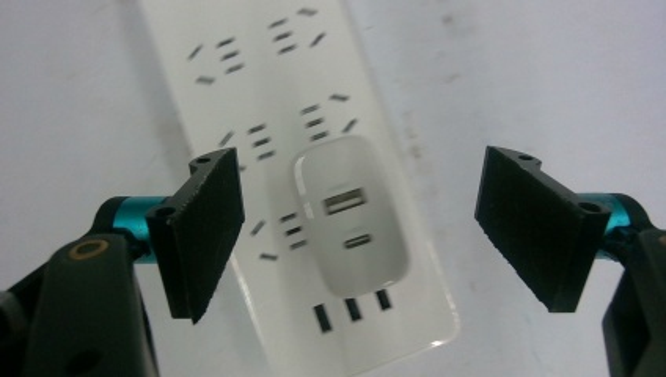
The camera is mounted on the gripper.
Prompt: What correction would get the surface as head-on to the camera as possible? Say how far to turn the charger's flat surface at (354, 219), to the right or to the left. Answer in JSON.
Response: {"turn": "left", "degrees": 4}

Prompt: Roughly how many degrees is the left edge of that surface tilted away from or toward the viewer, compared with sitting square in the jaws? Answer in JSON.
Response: {"direction": "none", "degrees": 0}

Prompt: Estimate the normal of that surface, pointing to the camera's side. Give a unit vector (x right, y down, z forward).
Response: [0.00, -0.04, -1.00]

